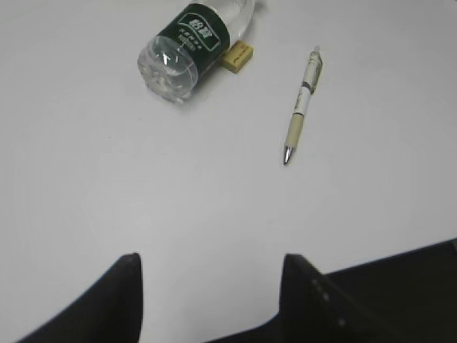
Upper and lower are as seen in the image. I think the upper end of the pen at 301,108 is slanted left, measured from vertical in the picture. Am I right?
No
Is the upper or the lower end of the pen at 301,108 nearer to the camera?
The lower end
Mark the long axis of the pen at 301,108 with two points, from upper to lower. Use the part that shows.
320,47 and 284,164
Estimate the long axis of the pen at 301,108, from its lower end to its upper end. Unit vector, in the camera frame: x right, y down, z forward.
[0.31, -0.83, 0.46]
